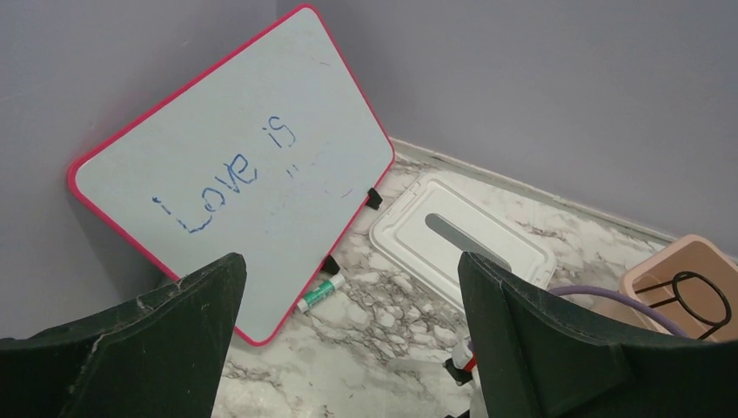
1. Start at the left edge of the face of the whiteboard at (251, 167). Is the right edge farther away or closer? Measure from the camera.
farther away
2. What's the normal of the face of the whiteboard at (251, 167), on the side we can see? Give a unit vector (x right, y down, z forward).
[0.74, -0.03, -0.67]
